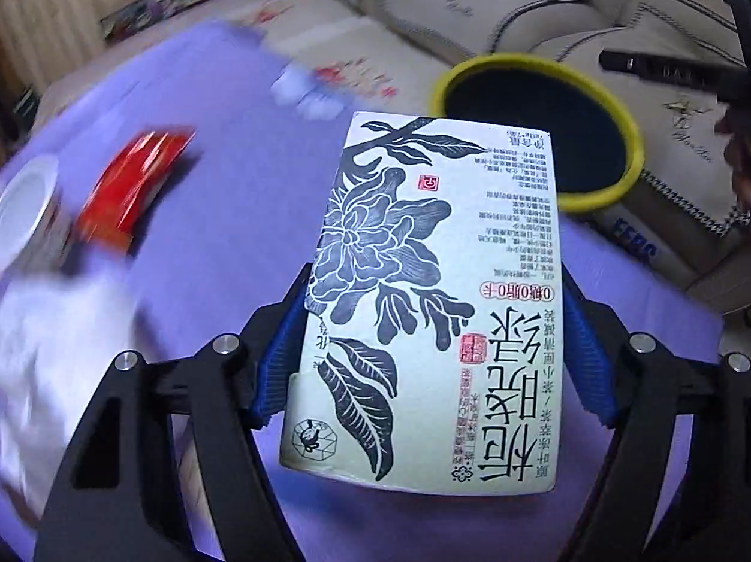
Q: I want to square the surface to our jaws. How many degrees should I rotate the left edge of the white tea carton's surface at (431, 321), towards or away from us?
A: 0 degrees.
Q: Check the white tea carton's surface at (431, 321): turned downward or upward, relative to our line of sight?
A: Up.
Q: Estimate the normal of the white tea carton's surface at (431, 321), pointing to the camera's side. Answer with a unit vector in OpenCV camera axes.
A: (-0.12, -0.34, -0.93)
